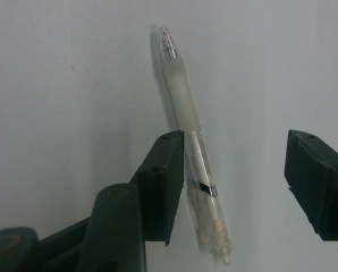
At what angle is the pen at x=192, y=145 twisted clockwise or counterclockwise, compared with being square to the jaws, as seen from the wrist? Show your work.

Ends: upper x=163, y=26; lower x=221, y=265
Axis, lower to upper (right, down, forward): [-0.25, -0.93, -0.26]
Fingers: [0.16, -0.31, 0.94]
Result: 12 degrees counterclockwise.

